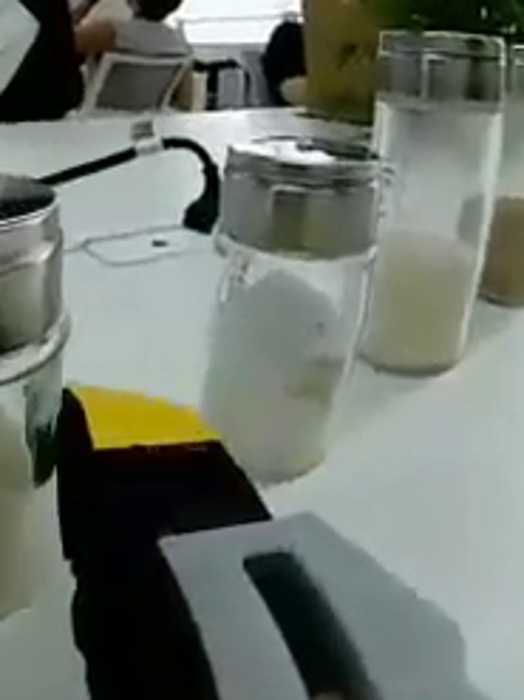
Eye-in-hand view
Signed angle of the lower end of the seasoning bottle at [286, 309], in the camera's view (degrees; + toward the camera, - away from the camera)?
-22
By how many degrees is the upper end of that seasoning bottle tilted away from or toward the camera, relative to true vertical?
Away by 3°.
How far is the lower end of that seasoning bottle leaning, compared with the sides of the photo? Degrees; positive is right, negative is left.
-6
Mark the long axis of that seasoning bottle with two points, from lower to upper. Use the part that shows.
[257, 479] and [295, 136]
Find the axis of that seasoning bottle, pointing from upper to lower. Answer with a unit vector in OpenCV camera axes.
(-0.08, 0.91, 0.41)
